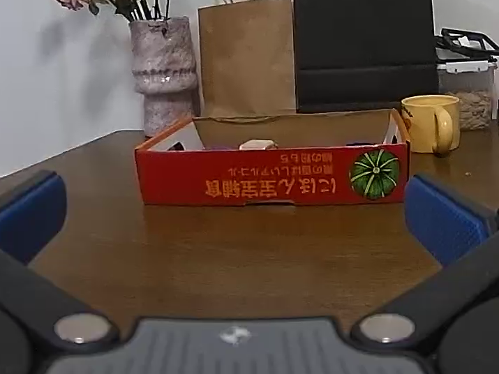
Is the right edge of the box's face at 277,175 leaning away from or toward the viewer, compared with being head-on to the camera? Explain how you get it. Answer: Normal (right, down, forward): (-0.19, 0.35, -0.92)
Result: toward the viewer
